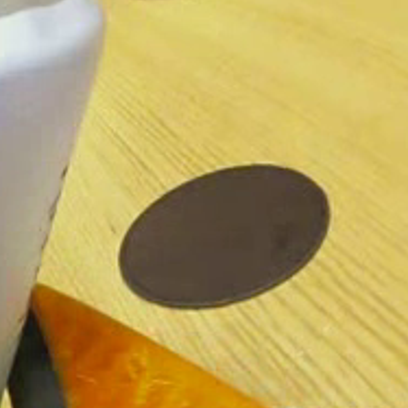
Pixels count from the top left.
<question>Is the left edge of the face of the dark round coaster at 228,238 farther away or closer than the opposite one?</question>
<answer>farther away</answer>
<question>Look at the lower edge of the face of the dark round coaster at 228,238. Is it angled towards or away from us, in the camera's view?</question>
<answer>towards</answer>
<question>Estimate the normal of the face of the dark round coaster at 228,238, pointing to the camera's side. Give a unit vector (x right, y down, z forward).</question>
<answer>(-0.23, -0.68, -0.70)</answer>
